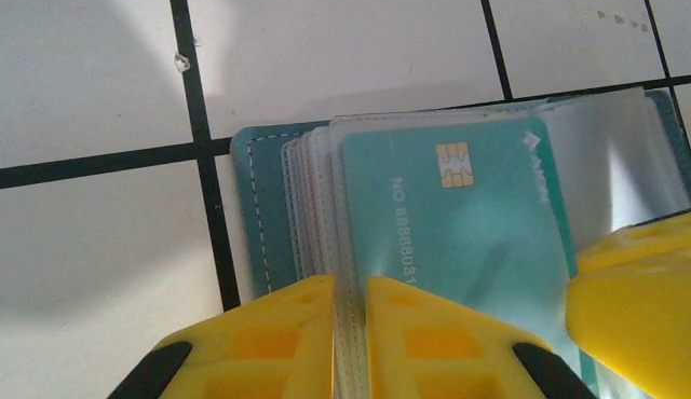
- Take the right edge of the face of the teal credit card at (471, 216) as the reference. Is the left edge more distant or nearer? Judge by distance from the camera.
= nearer
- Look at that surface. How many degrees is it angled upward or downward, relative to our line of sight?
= upward by 2 degrees
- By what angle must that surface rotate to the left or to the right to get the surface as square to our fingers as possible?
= turn it to the left by 15 degrees
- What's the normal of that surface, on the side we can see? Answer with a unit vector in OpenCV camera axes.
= x=0.21, y=-0.05, z=-0.98
